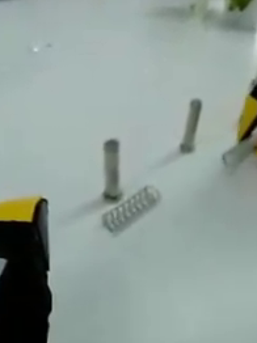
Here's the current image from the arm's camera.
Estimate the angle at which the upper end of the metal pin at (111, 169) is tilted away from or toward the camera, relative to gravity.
toward the camera by 1 degree
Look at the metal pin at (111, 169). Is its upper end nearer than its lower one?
yes
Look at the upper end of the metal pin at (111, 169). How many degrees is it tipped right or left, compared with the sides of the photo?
left by 2 degrees
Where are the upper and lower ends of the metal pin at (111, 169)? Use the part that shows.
(111, 139) and (112, 199)
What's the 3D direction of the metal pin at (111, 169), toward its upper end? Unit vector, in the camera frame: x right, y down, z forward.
x=0.03, y=-0.71, z=-0.71
